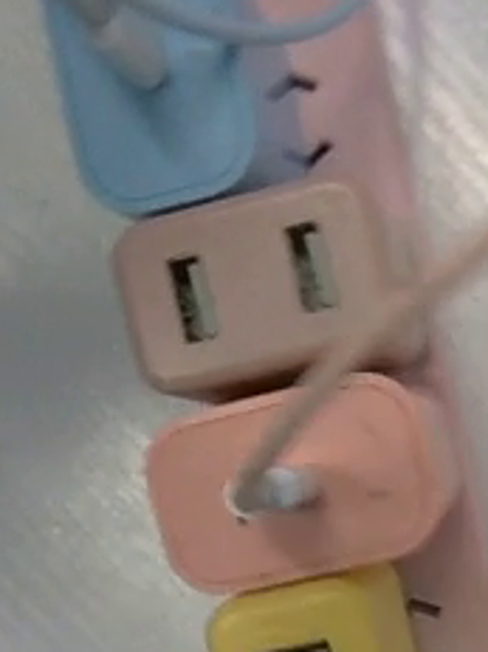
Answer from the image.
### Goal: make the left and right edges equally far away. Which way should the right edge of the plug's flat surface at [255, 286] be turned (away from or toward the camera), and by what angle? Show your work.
Normal (right, down, forward): (-0.25, -0.11, -0.96)
Result: turn it 14° away from the camera

